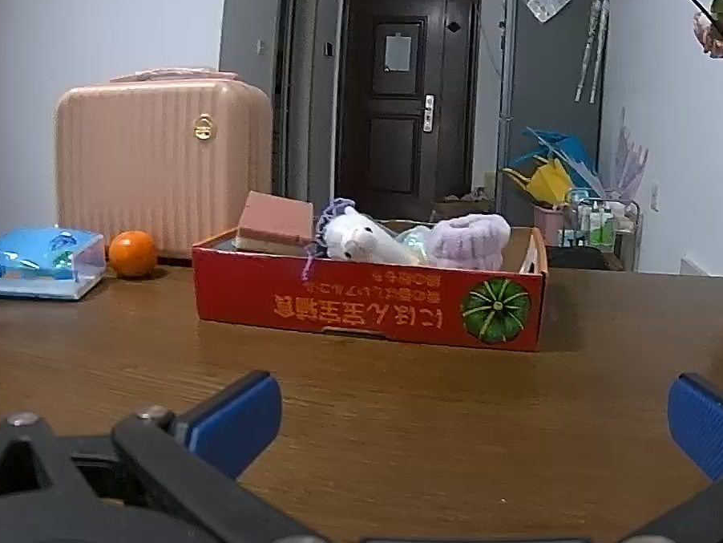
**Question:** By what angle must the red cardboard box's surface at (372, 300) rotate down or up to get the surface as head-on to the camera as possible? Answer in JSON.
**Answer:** {"turn": "up", "degrees": 20}

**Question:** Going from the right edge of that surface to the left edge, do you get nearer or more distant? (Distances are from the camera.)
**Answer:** more distant

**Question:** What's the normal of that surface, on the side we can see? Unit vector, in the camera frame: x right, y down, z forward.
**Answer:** [-0.25, 0.29, -0.92]

